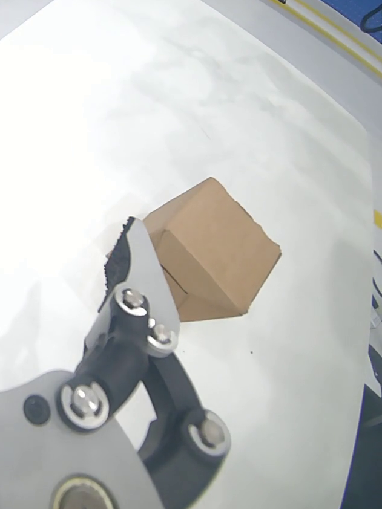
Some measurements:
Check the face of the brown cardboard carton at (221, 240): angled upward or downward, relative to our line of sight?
upward

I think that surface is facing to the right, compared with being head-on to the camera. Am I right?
yep

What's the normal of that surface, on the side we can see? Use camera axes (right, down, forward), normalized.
(0.67, -0.25, -0.70)

